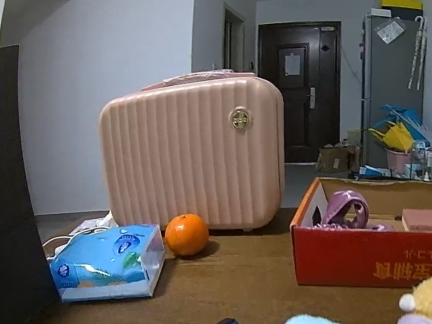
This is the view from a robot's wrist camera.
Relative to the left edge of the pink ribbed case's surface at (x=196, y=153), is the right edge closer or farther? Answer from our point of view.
closer
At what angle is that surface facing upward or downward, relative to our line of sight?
10 degrees down
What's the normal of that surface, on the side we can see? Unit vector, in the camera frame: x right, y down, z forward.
x=-0.30, y=0.18, z=-0.94
